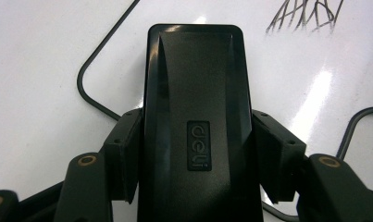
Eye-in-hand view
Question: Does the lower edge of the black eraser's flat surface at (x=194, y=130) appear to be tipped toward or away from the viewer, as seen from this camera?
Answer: Toward the viewer

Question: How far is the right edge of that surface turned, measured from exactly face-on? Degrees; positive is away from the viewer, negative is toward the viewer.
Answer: 6

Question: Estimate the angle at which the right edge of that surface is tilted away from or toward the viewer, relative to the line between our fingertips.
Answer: Away from the viewer by 1°

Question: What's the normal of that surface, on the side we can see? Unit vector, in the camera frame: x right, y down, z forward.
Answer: x=0.07, y=-0.32, z=-0.95

